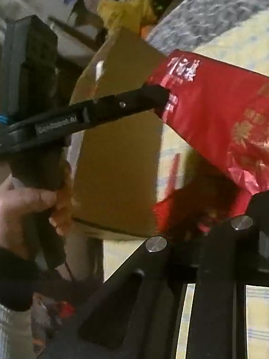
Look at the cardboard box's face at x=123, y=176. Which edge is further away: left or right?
right

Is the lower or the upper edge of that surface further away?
upper

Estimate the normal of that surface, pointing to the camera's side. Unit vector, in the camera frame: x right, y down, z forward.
(0.47, -0.15, -0.87)

